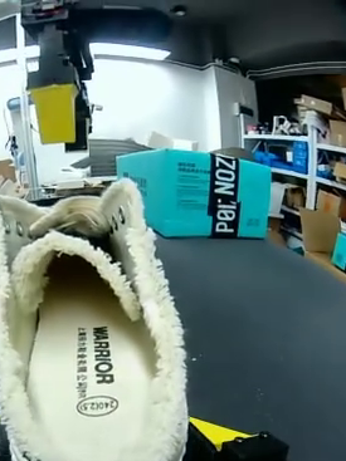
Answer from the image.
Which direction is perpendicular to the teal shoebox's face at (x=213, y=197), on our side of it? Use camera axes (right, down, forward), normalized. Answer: x=0.39, y=0.26, z=-0.88
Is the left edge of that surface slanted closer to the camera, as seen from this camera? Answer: yes
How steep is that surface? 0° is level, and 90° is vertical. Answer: 89°
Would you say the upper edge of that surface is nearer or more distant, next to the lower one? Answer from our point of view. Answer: nearer
